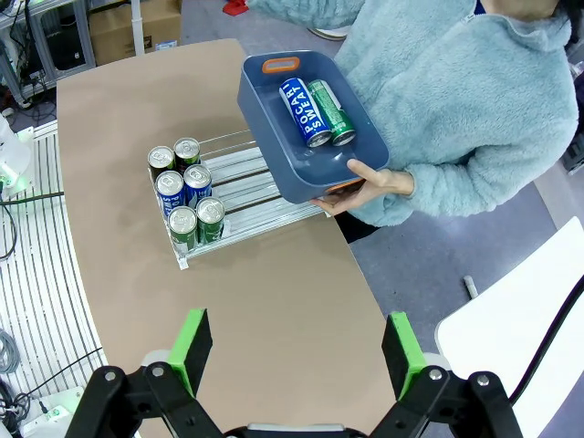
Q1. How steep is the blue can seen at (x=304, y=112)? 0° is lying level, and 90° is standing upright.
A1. 5°

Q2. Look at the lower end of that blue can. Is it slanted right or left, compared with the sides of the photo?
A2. right

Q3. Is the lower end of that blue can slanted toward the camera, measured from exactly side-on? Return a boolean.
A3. true

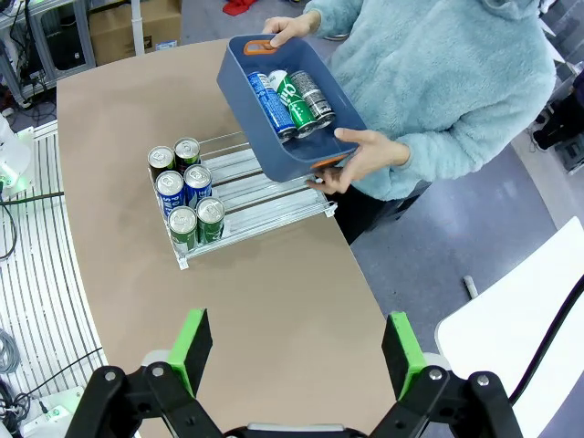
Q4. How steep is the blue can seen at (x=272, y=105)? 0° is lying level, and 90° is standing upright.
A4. 8°

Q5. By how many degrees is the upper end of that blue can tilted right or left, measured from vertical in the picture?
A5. left by 31°

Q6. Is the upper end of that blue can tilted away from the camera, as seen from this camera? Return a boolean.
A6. true

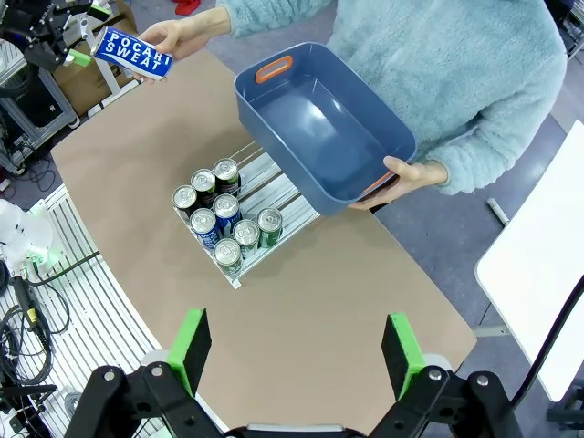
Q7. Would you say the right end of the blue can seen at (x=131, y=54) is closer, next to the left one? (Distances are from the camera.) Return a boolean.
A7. false

